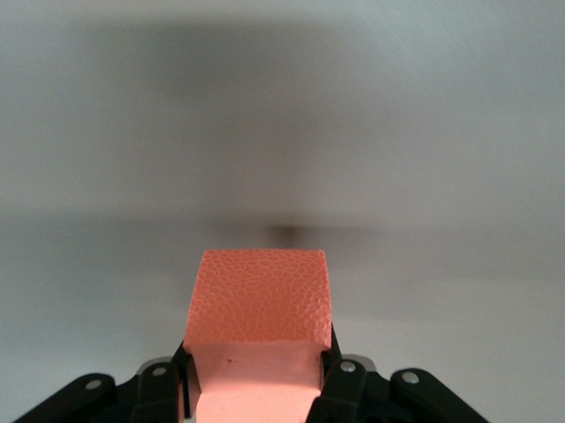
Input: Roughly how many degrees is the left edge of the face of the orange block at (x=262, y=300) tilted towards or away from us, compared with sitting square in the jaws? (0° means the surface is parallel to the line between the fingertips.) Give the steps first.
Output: Normal (right, down, forward): [-0.01, -0.80, -0.59]
Line between the fingertips: [1.00, -0.01, 0.00]
Result: 0 degrees
